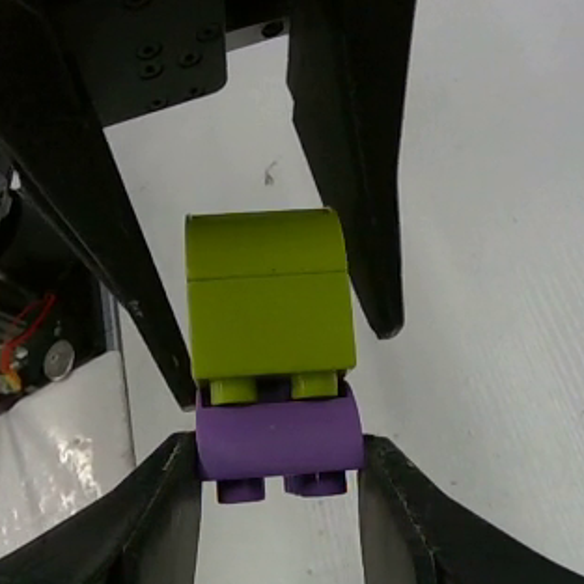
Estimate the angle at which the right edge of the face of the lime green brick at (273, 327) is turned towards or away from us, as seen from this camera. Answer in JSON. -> {"direction": "away", "degrees": 2}
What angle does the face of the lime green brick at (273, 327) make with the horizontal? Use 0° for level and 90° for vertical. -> 36°
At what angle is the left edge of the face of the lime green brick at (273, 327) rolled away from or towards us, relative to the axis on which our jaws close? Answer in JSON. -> {"direction": "towards", "degrees": 3}
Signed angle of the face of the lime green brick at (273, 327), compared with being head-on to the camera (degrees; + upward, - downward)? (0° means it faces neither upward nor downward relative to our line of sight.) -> 12
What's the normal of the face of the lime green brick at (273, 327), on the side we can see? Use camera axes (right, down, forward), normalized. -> (0.05, -0.25, -0.97)
